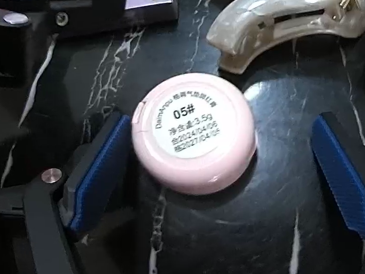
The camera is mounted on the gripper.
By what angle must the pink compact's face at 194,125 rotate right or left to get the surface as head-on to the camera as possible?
Turn it 11 degrees right.
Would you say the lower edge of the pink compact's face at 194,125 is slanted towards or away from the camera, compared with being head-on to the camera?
Towards the camera.
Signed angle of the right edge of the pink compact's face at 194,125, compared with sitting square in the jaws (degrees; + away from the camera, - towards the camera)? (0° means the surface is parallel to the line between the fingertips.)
-6
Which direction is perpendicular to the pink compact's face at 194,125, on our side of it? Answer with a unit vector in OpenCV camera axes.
x=-0.22, y=-0.33, z=-0.92
